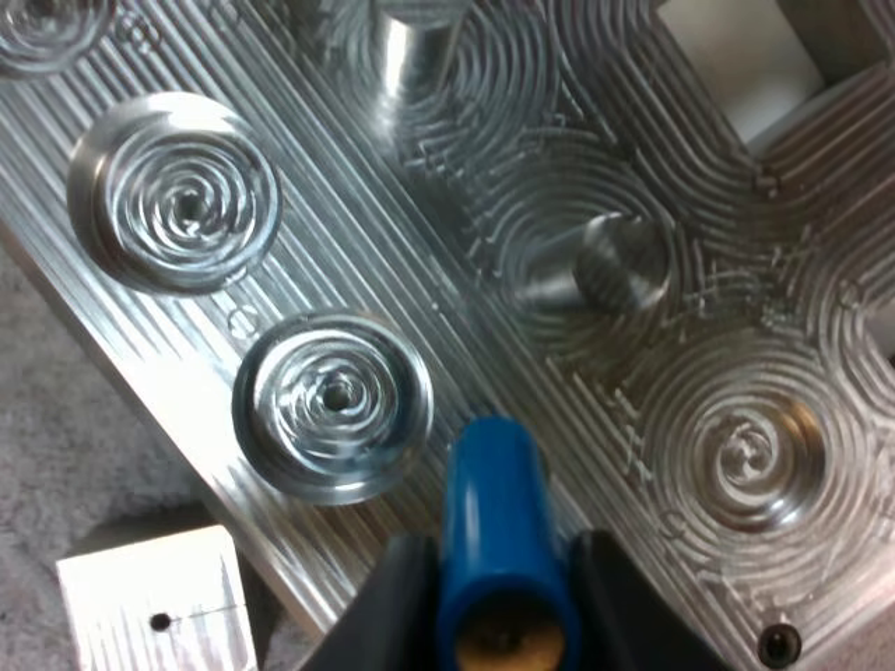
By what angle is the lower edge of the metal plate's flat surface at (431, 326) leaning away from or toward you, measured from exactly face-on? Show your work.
Normal (right, down, forward): (0.10, 0.02, -0.99)
Result: 1 degree away
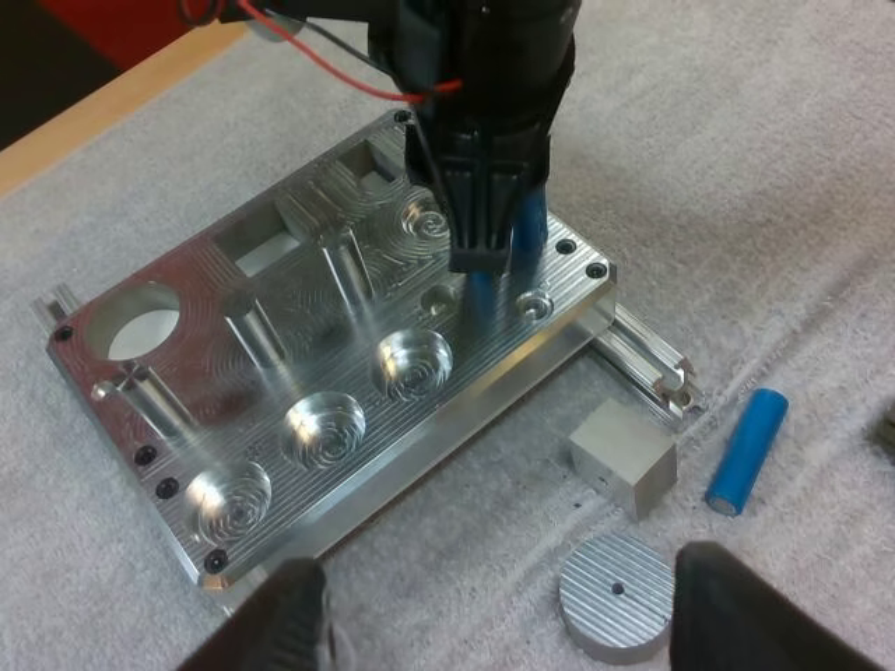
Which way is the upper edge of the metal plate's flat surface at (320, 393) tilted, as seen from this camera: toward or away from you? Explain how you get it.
Normal (right, down, forward): (-0.14, -0.54, -0.83)
Result: away
